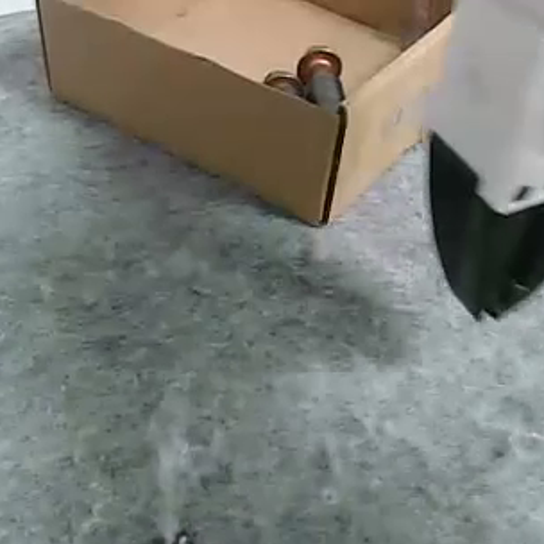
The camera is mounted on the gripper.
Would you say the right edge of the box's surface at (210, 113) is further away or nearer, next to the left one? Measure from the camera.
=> nearer
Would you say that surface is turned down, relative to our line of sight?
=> yes
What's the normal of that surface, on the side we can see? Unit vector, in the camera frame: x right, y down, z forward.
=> x=-0.56, y=0.53, z=-0.64
